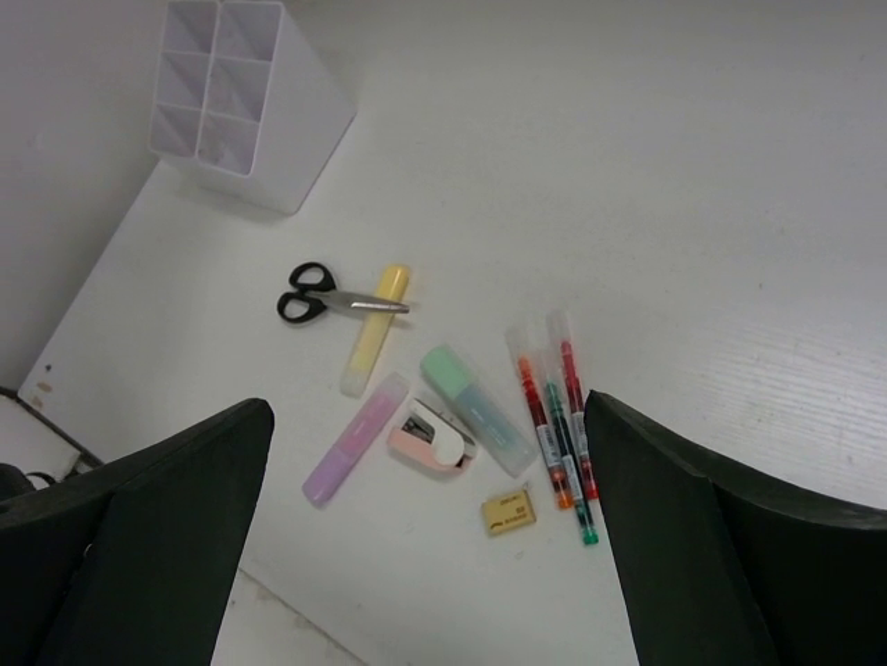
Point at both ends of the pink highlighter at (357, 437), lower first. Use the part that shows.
(309, 500) and (401, 376)
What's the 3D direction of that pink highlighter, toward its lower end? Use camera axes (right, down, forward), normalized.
[-0.59, 0.80, -0.11]
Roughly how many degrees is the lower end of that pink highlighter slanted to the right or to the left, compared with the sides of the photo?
to the left by 37°
